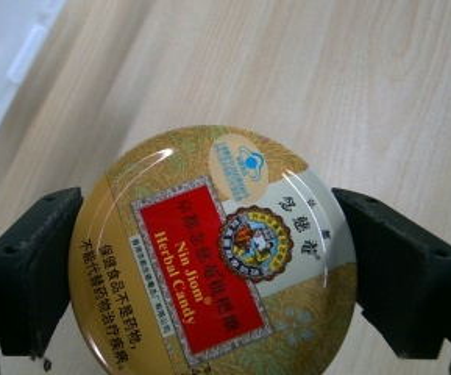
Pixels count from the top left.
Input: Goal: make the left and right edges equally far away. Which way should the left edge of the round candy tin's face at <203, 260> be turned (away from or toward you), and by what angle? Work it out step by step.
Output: Normal (right, down, forward): x=0.13, y=-0.17, z=-0.98
Result: turn it away from me by 4 degrees
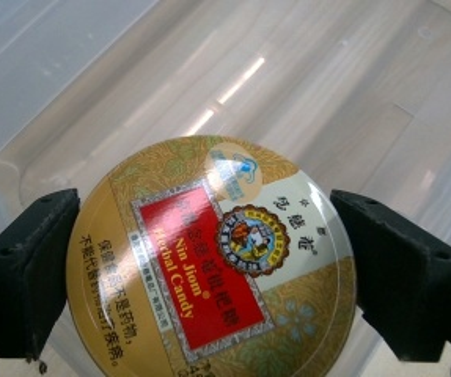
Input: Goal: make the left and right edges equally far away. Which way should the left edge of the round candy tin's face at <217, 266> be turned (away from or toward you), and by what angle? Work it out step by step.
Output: Normal (right, down, forward): x=0.13, y=-0.35, z=-0.93
Result: turn it away from me by 6 degrees
